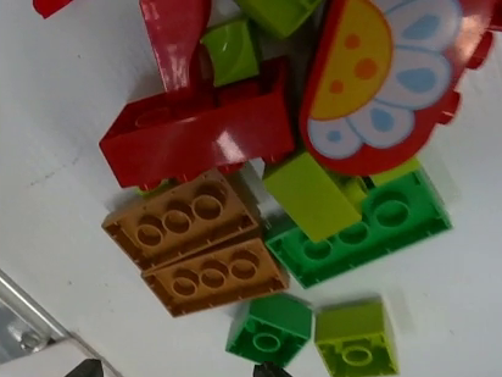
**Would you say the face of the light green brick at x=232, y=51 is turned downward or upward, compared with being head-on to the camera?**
down

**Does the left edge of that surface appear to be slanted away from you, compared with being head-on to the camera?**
yep

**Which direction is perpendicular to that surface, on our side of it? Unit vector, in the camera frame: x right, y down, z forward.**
(-0.26, 0.37, -0.89)

